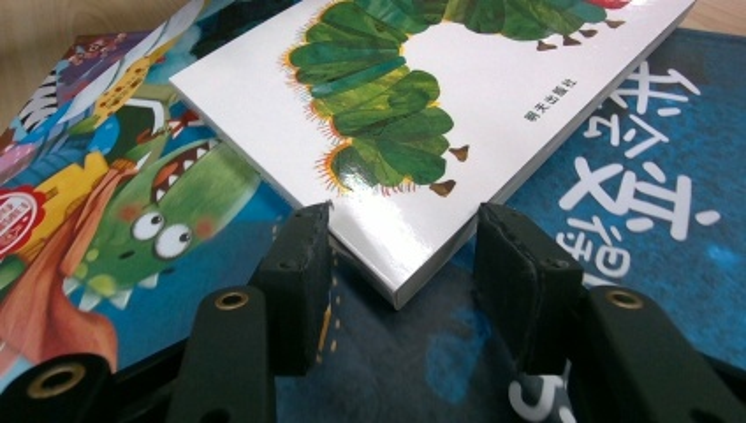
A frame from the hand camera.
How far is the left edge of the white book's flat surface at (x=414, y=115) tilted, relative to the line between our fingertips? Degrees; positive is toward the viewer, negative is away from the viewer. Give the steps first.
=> Normal (right, down, forward): [-0.11, -0.54, -0.83]
Line between the fingertips: [1.00, 0.01, 0.01]
Result: -7
